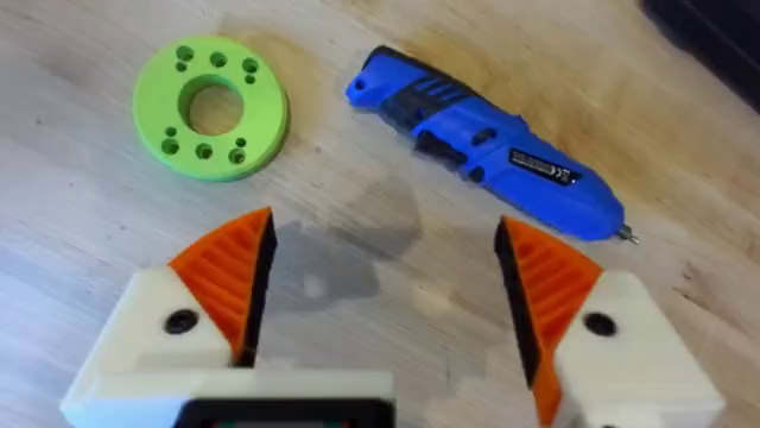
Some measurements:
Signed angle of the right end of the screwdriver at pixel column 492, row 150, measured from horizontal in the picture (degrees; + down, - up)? 35
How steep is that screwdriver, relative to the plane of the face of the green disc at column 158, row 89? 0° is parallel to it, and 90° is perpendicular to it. 2°
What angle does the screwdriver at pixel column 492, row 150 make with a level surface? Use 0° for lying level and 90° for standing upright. 2°
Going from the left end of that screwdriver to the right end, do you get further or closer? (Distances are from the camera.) further
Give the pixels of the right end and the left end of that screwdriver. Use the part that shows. column 633, row 248 and column 363, row 61
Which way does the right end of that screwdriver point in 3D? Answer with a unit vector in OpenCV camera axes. (0.83, 0.55, 0.08)
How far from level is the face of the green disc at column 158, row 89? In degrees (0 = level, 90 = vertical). 0°
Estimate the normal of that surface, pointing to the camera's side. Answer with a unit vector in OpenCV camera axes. (0.17, -0.06, -0.98)
